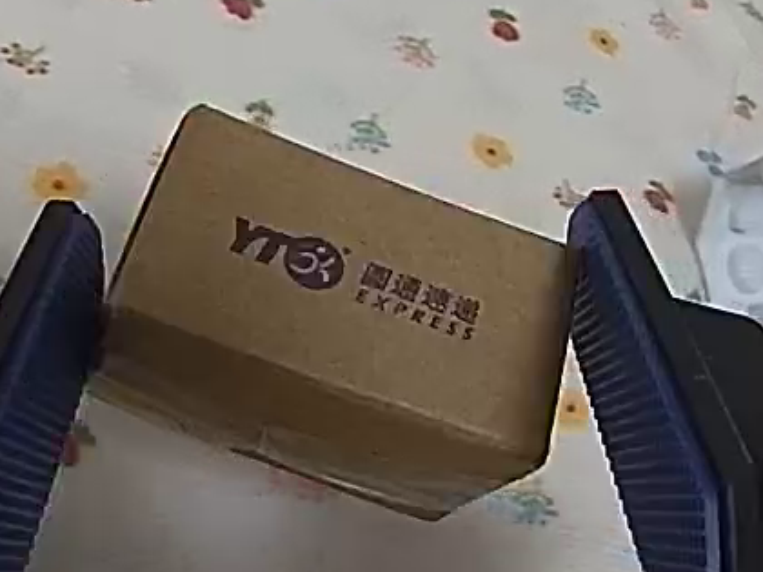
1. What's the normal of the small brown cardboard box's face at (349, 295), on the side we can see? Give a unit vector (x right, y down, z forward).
(0.29, -0.41, -0.86)
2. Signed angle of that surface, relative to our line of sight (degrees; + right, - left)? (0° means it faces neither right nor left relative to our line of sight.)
17
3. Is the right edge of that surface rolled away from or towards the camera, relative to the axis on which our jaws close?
Away
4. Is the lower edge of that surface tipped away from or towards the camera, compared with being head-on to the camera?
Towards
